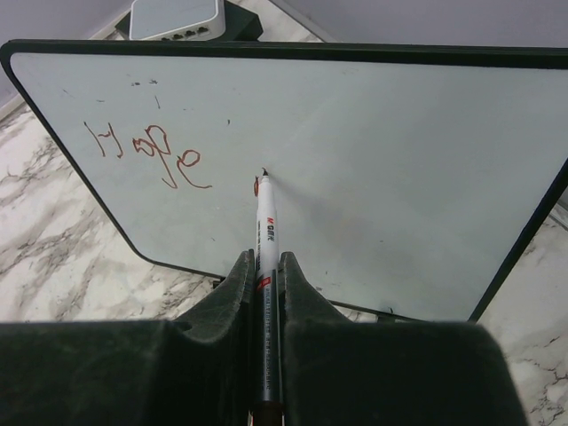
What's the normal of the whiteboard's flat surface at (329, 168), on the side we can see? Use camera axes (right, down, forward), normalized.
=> (-0.28, 0.73, -0.63)
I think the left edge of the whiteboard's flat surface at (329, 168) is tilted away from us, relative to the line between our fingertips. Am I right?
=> yes
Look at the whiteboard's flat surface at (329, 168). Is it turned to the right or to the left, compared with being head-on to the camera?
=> to the left
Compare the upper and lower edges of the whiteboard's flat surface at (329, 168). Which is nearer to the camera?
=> the upper edge
